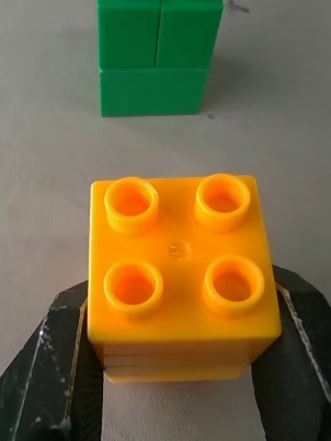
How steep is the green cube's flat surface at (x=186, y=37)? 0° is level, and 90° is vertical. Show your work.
Normal (right, down, forward): (0.07, 0.84, -0.54)
Up: (0.07, -0.47, -0.88)
Result: 85°
